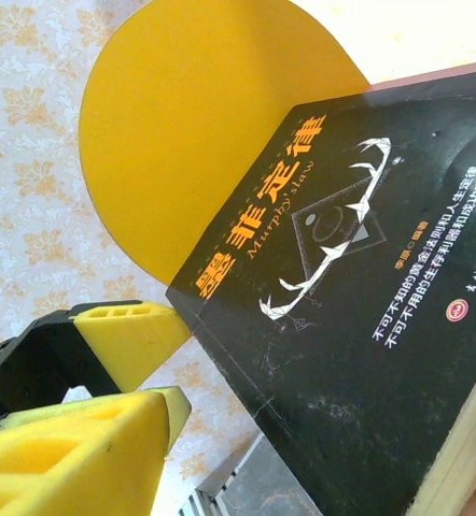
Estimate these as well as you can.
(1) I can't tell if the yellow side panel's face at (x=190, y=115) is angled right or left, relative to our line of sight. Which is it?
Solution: right
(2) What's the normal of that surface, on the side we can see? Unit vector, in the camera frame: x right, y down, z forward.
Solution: [0.33, 0.22, -0.92]
